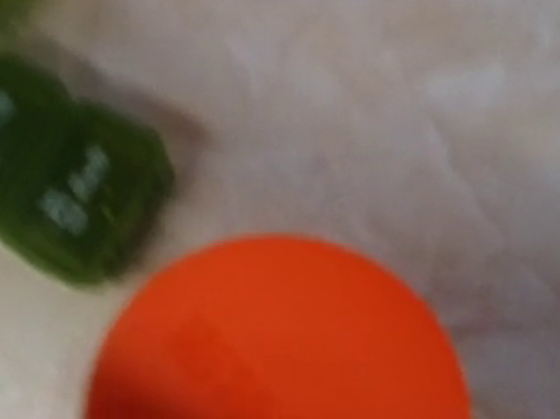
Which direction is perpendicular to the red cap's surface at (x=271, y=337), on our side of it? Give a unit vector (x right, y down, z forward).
(-0.08, -0.23, -0.97)
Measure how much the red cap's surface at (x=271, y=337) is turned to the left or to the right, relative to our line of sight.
5° left
